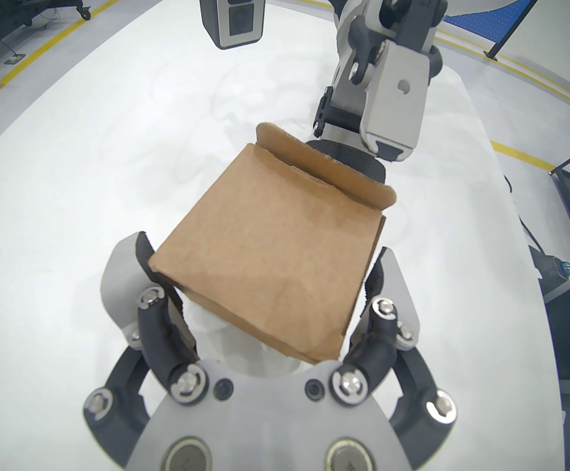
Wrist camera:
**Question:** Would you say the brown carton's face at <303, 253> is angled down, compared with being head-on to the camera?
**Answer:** No

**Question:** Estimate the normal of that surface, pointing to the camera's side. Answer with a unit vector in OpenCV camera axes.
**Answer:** (0.22, -0.39, -0.89)

